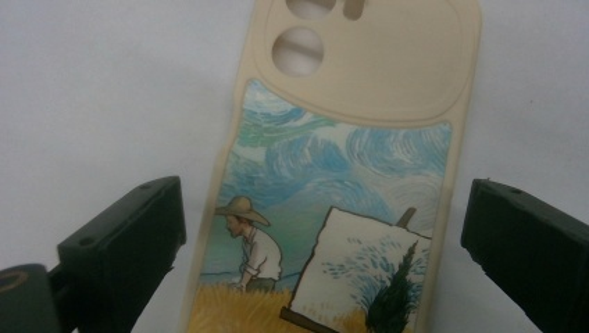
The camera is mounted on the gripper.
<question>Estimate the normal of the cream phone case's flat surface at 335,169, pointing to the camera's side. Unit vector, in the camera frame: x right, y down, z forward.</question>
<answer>x=0.02, y=-0.09, z=-1.00</answer>
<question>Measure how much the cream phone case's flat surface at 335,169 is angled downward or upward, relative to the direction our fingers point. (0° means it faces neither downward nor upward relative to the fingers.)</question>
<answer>23 deg upward.</answer>
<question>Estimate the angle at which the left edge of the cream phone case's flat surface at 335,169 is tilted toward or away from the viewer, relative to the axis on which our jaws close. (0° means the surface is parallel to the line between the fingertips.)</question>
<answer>0 deg.</answer>
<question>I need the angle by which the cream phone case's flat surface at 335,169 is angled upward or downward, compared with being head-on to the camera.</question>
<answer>5 deg upward.</answer>
